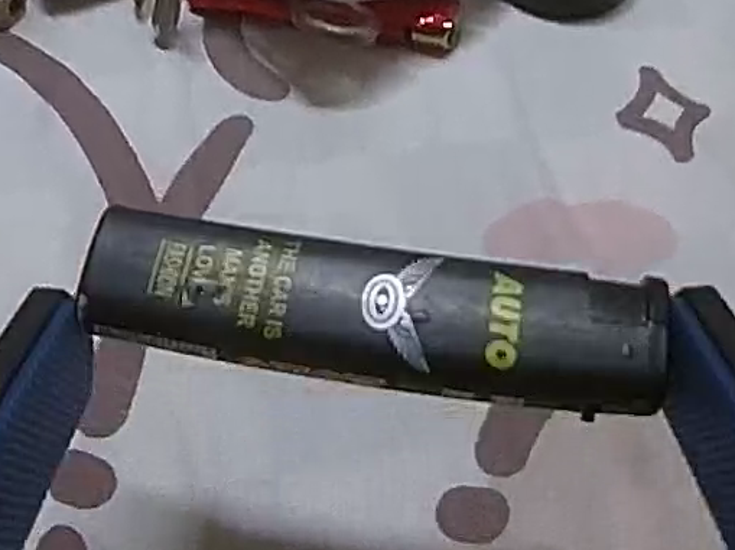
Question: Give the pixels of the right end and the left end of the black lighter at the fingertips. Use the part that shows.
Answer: column 668, row 355 and column 82, row 263

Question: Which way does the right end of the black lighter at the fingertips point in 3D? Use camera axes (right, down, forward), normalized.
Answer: x=0.99, y=0.16, z=-0.07

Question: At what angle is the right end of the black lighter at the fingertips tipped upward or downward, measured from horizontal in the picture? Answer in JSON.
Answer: {"direction": "down", "degrees": 9}

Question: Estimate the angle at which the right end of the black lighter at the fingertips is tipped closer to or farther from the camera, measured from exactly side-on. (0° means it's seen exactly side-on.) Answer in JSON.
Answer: {"direction": "closer", "degrees": 3}

